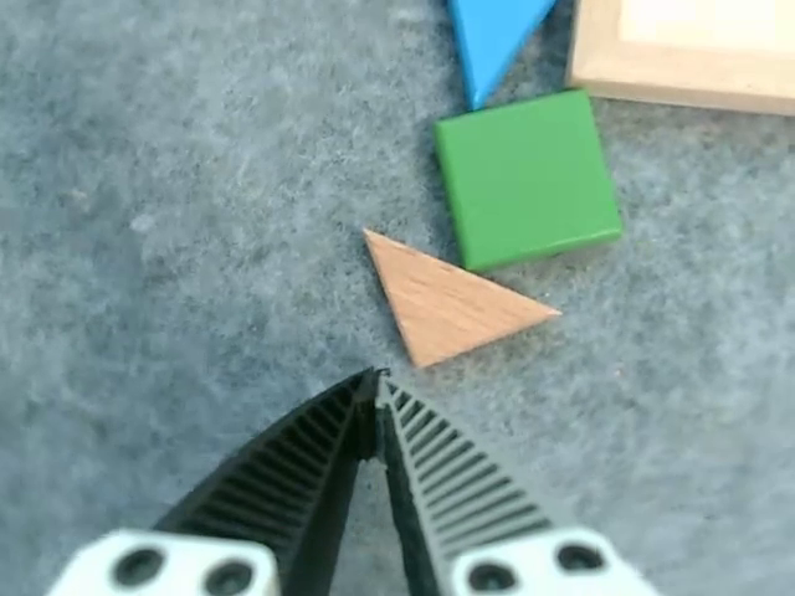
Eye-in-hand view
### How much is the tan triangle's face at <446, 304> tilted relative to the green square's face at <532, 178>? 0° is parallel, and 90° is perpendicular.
3 degrees.

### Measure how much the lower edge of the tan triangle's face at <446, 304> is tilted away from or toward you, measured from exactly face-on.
3 degrees toward me.

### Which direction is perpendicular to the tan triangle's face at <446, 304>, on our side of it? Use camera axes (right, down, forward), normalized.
(-0.09, -0.07, -0.99)

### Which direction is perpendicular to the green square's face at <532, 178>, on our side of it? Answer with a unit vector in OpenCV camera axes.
(-0.04, -0.09, -1.00)

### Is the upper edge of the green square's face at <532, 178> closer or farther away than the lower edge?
Farther away.

